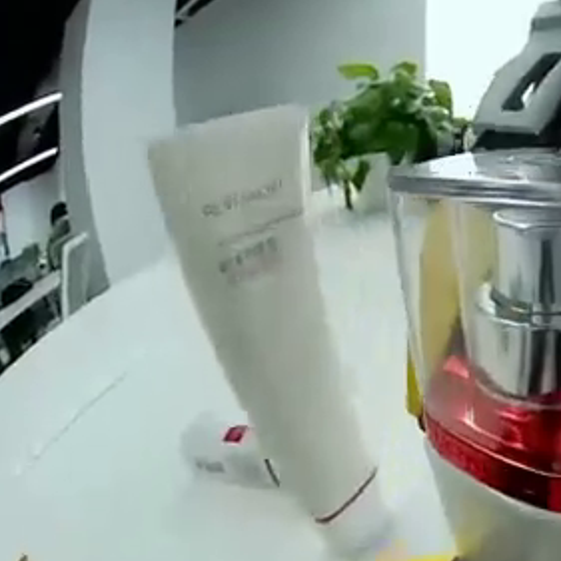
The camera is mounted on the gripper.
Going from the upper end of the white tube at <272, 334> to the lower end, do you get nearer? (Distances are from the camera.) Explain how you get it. Ends: lower <360, 540>; upper <229, 116>
Axis, upper to lower (right, down, forward): [0.27, 0.94, 0.22]
Result: No
